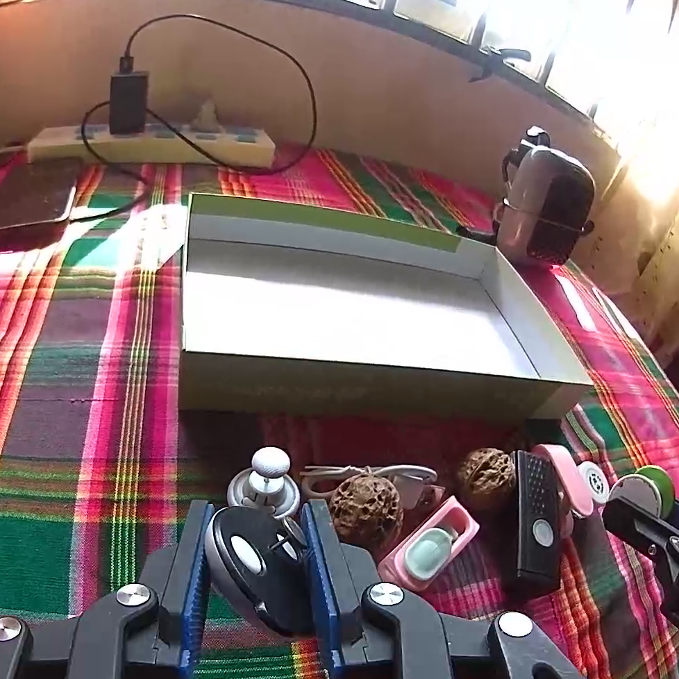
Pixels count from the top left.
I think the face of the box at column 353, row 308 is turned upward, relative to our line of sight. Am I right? Yes
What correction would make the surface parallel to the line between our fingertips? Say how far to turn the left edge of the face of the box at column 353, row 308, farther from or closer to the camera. Turn it farther from the camera by 9°
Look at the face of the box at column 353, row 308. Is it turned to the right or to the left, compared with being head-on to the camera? Right
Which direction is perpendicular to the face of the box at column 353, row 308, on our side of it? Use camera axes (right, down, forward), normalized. (0.31, -0.71, -0.63)
